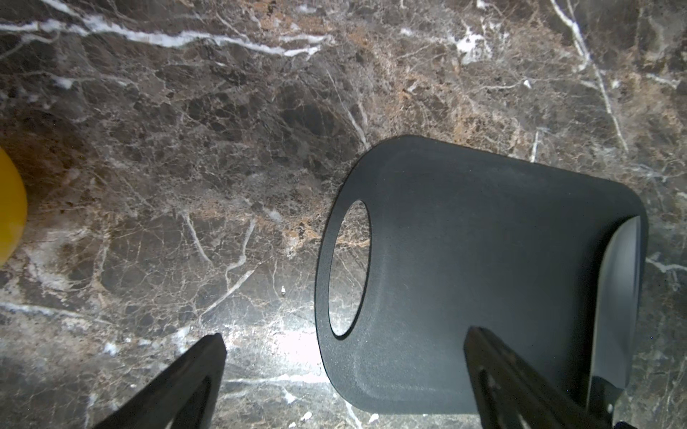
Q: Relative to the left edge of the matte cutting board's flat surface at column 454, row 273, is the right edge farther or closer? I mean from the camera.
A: Farther.
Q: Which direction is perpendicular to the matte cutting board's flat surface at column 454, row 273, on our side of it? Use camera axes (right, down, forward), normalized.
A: x=0.20, y=0.04, z=-0.98
